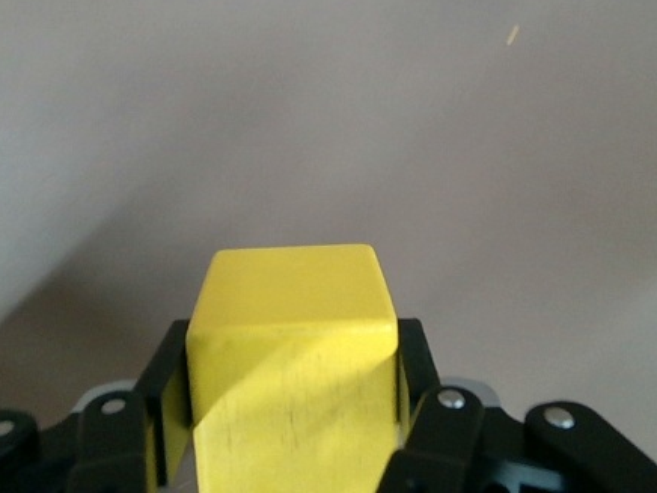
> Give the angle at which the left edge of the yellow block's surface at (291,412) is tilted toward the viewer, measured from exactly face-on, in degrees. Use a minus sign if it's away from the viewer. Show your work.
Normal (right, down, forward): x=0.07, y=0.27, z=-0.96
Result: 1
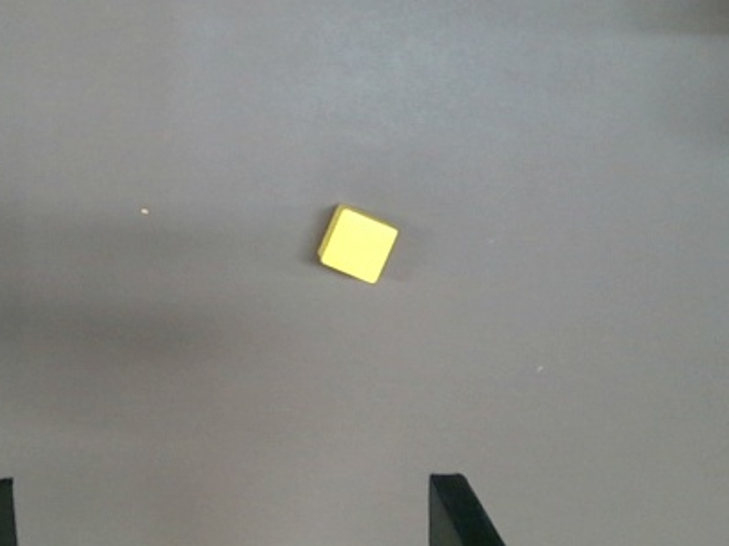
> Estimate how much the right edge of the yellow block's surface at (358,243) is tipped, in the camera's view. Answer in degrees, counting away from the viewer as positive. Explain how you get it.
Normal (right, down, forward): x=0.11, y=0.11, z=-0.99
Result: 6
